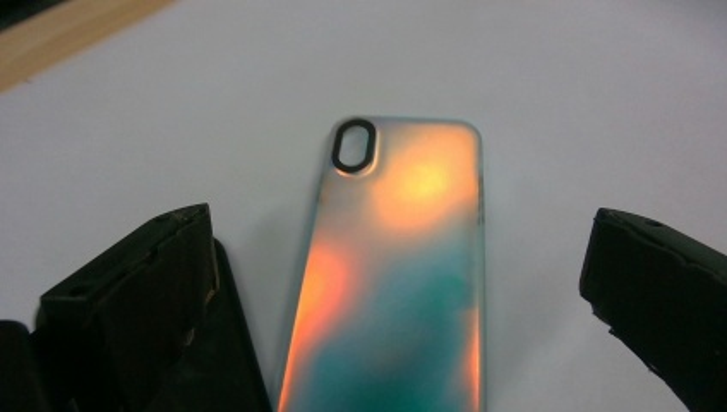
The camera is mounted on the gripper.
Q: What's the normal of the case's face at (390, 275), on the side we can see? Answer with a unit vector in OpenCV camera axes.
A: (-0.04, -0.43, -0.90)
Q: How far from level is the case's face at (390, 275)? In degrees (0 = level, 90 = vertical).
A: 2 deg.
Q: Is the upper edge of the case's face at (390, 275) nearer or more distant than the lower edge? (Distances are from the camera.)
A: More distant.
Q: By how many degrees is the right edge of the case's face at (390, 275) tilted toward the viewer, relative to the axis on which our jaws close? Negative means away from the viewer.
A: 2
